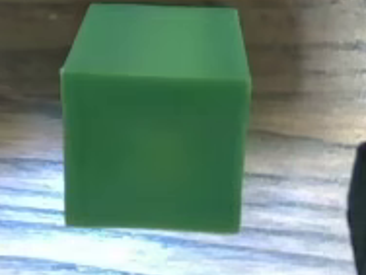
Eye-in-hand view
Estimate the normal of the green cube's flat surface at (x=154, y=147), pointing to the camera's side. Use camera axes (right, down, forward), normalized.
(0.01, 0.48, -0.88)
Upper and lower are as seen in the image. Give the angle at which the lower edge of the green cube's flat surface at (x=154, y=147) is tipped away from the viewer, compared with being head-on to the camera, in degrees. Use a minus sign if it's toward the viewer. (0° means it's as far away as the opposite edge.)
30
